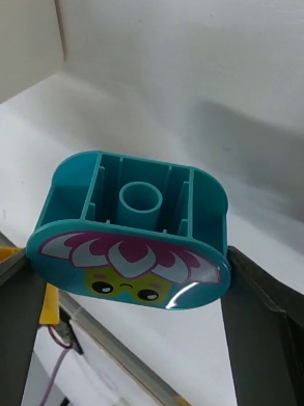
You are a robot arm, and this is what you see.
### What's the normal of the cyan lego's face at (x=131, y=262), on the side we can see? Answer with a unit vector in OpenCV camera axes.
(-0.09, 0.68, -0.73)

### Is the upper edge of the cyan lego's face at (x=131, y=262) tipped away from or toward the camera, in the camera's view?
Toward the camera

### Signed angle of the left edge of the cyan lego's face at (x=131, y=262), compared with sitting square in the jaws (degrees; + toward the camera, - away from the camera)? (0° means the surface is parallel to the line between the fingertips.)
-5

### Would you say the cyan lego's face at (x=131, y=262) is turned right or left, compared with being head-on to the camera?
Left

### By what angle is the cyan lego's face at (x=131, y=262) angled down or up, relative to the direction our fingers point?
Up by 7 degrees

